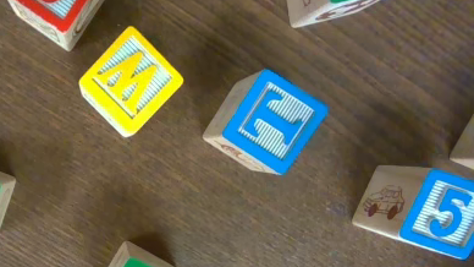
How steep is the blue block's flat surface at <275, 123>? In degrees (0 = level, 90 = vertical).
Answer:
0 degrees
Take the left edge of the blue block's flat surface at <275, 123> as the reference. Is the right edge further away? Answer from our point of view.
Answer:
Yes
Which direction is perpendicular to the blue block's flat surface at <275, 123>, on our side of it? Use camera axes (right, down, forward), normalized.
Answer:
x=0.30, y=-0.03, z=-0.95
